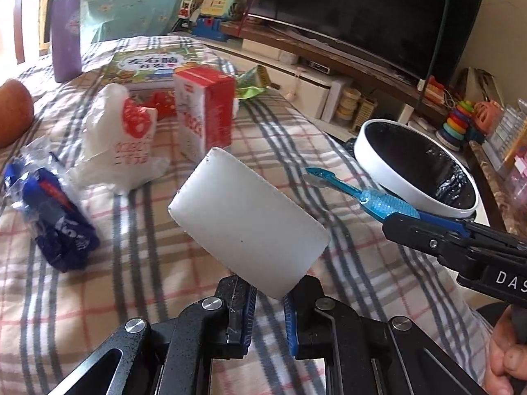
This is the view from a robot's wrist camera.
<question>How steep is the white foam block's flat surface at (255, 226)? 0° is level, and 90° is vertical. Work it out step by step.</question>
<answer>Normal (right, down, forward): x=0.02, y=-0.02, z=-1.00
Up: x=0.20, y=-0.67, z=-0.71
Result: 43 degrees</answer>
